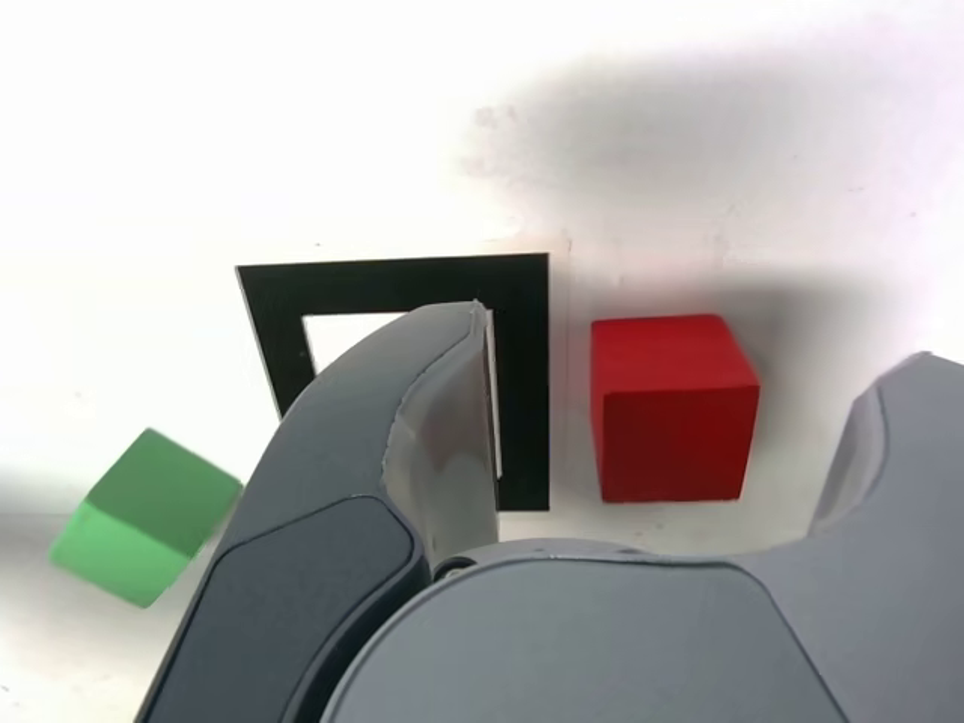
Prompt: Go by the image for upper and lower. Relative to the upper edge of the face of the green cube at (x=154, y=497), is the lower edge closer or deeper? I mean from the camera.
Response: closer

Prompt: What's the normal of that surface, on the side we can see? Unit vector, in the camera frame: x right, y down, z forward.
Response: x=0.65, y=-0.63, z=-0.42

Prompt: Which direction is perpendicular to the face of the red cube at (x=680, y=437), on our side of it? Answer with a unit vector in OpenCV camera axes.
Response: x=-0.06, y=0.51, z=-0.86

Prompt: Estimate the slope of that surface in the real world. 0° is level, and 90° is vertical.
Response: 1°

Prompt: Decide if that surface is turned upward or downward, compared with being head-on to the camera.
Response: down

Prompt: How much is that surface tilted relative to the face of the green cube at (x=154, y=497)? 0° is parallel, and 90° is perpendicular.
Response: 90°

